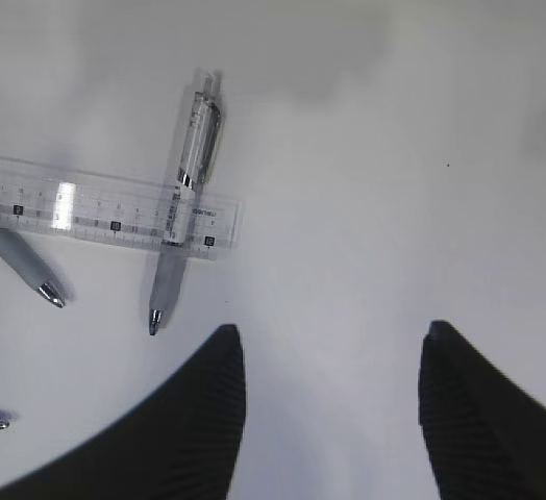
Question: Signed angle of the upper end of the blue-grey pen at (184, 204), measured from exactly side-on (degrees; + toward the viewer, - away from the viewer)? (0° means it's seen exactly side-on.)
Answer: 7

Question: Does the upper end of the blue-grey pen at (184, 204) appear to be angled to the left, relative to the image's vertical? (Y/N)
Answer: N

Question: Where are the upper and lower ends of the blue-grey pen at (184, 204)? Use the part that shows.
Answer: (214, 75) and (153, 335)

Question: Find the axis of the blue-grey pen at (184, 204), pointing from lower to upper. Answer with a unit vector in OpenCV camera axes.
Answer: x=0.24, y=-0.96, z=-0.16

